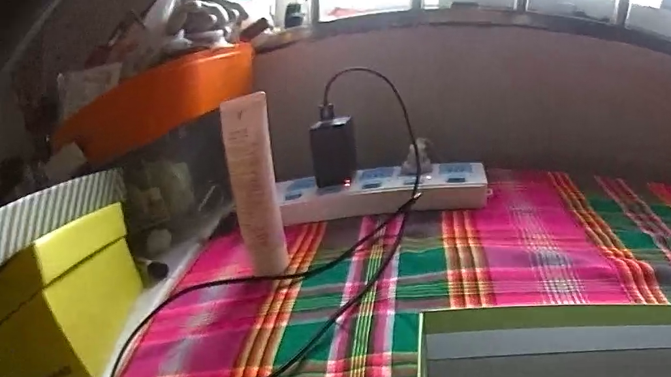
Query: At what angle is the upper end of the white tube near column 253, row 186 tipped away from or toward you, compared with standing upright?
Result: 5 degrees away from me
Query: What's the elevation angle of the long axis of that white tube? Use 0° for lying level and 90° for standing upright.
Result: 85 degrees
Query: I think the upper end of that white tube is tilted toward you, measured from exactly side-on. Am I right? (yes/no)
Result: yes
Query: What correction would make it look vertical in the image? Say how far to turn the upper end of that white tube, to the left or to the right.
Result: turn it 10 degrees to the right
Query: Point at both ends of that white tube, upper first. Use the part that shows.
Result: column 242, row 96 and column 273, row 276
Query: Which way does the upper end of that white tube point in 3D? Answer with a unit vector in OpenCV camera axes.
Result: (-0.16, -0.96, -0.24)
